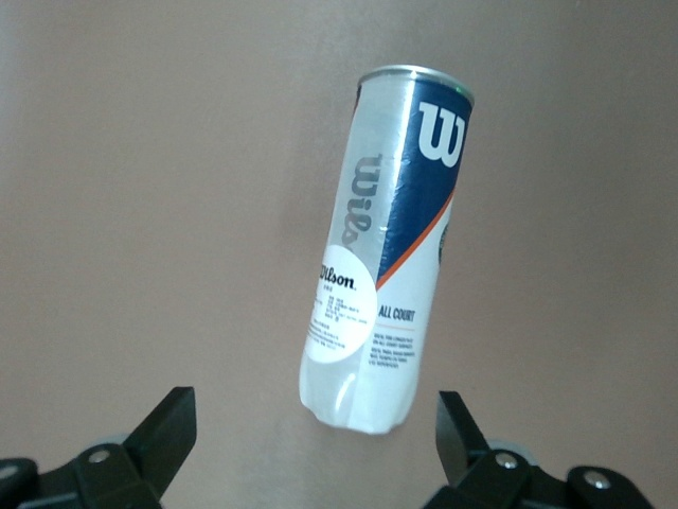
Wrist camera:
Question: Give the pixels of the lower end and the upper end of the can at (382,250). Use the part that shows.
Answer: (348,429) and (416,66)

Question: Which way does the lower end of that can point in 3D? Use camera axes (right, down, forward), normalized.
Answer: [-0.18, 0.98, 0.00]

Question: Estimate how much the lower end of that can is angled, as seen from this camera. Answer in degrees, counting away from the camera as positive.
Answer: -2

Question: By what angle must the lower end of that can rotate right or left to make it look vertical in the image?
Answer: Turn it right by 11°

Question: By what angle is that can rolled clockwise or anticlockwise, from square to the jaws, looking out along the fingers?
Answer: Clockwise by 12°

